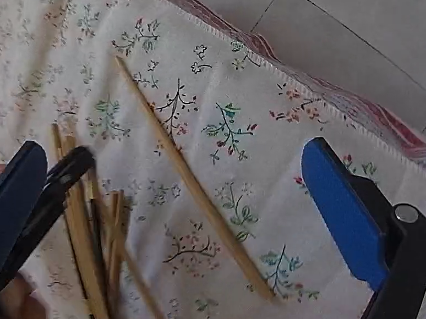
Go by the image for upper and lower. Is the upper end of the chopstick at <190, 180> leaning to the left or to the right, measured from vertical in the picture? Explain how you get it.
Ends: upper <115, 55>; lower <270, 300>
Result: to the left
